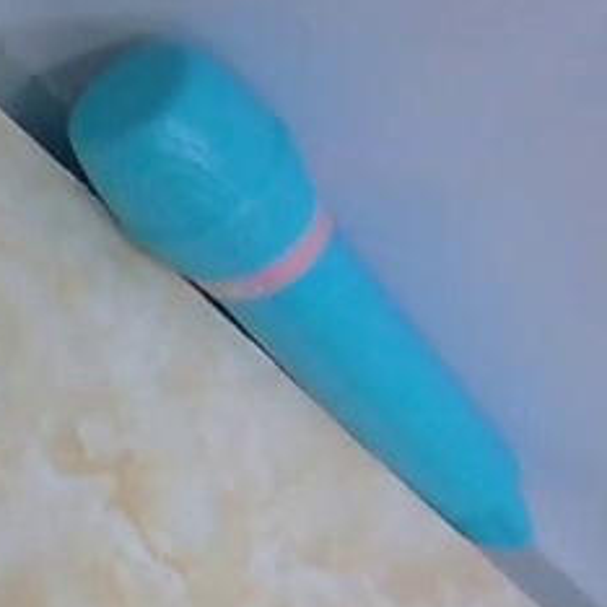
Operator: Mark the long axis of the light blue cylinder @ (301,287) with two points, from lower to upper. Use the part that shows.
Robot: (527,542) and (105,66)
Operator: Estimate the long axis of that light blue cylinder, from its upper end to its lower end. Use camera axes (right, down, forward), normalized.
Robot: x=0.42, y=0.56, z=0.71
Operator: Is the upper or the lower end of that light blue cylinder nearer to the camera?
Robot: upper
